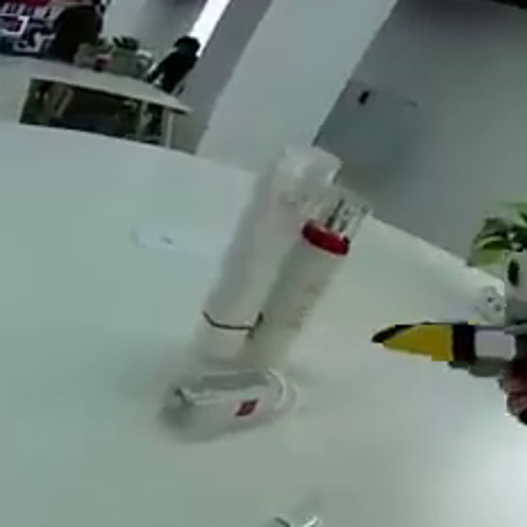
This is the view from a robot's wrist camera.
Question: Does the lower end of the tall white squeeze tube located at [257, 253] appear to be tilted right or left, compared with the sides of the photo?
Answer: Left.

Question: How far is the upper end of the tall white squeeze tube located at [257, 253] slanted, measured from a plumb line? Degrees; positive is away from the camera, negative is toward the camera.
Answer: 1

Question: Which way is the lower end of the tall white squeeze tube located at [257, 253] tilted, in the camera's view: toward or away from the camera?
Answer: Away.

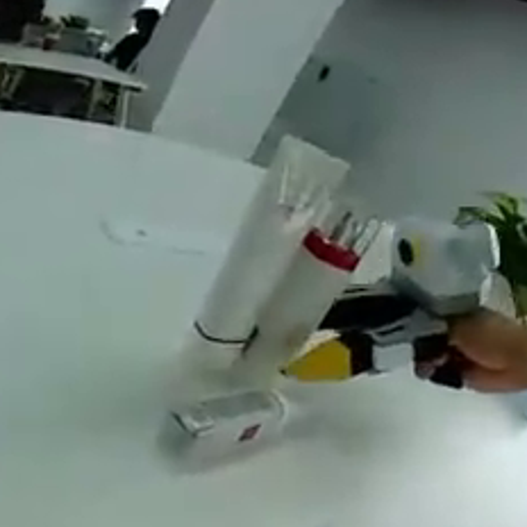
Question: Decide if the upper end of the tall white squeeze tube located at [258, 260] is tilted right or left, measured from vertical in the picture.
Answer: Right.

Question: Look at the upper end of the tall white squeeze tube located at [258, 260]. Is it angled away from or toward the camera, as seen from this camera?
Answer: Toward.

